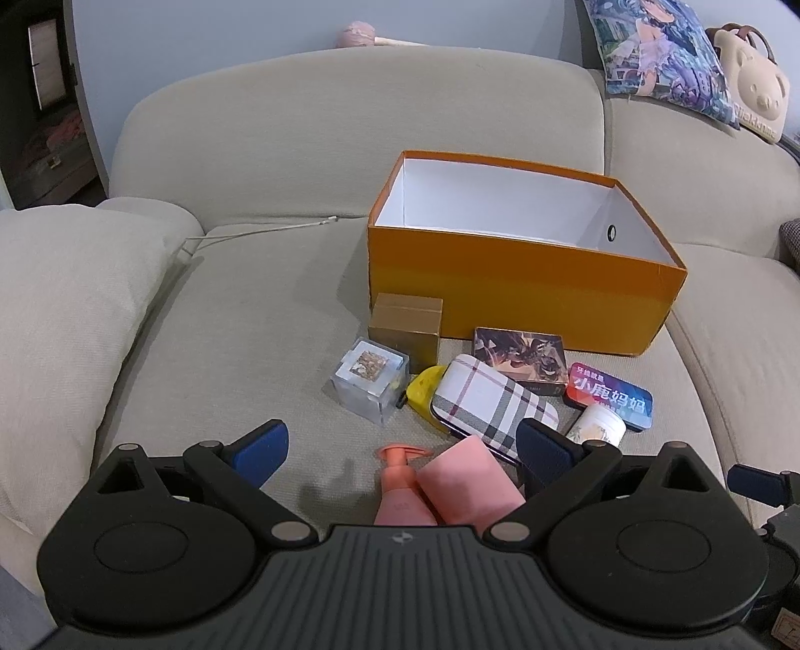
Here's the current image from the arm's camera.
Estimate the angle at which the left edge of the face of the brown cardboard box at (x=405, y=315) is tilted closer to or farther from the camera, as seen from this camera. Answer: 2° farther
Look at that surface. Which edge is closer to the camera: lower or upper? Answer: Lower
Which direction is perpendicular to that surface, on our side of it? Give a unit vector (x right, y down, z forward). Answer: x=-0.04, y=-0.66, z=-0.75
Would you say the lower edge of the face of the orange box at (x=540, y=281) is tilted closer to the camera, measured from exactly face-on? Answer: No
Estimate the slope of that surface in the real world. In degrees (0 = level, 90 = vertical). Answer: 89°
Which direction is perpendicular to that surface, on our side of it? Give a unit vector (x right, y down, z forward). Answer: x=-0.14, y=0.69, z=-0.71
